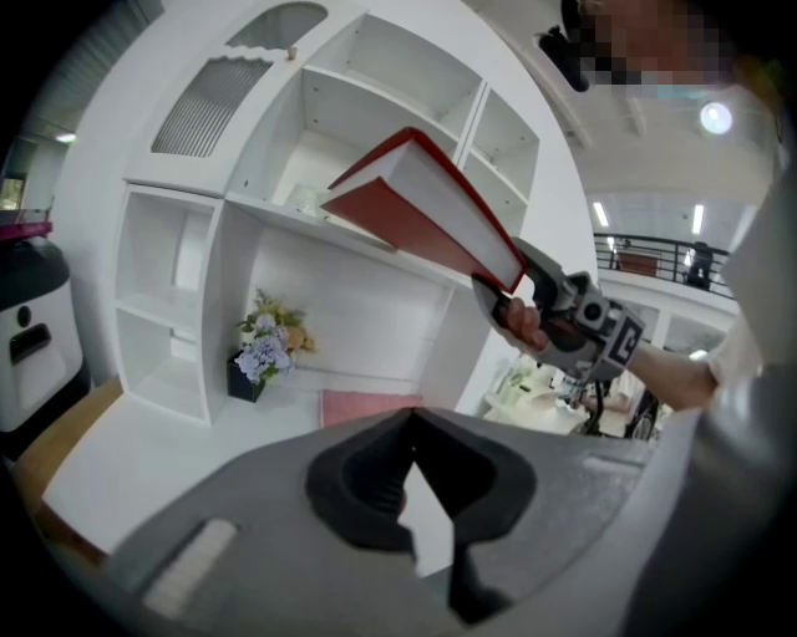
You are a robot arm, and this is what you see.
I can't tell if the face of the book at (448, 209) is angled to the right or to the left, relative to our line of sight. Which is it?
to the right
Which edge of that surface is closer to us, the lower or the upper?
the upper edge
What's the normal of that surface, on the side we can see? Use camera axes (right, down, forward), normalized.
(0.43, 0.55, -0.71)
